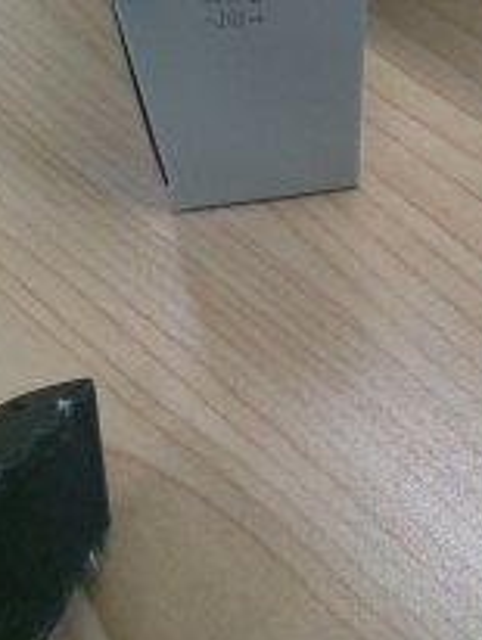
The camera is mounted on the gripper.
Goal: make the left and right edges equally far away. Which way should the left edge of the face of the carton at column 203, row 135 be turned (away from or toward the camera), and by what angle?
Turn it away from the camera by 8 deg
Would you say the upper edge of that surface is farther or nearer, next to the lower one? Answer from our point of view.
Nearer
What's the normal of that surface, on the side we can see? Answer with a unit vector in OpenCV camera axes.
[0.14, 0.81, -0.56]
